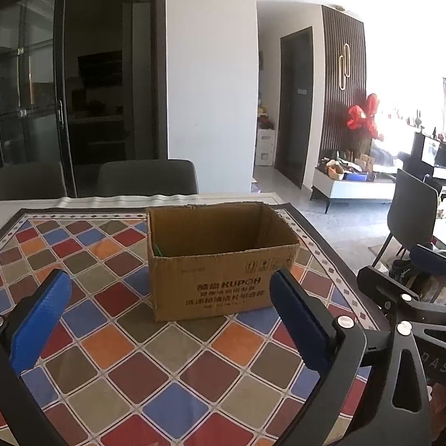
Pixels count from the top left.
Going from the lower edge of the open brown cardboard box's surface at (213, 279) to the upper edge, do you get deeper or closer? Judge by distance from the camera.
Closer.

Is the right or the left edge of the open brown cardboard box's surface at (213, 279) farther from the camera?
The right edge.

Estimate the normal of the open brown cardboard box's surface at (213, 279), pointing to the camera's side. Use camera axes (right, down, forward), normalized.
x=0.27, y=0.53, z=-0.80

